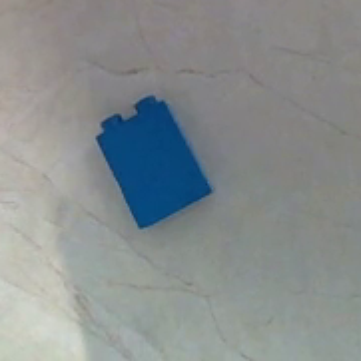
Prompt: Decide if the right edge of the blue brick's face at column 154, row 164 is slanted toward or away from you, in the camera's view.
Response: Toward

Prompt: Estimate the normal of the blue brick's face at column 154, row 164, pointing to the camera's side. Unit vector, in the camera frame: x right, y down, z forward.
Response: [-0.12, -0.02, -0.99]

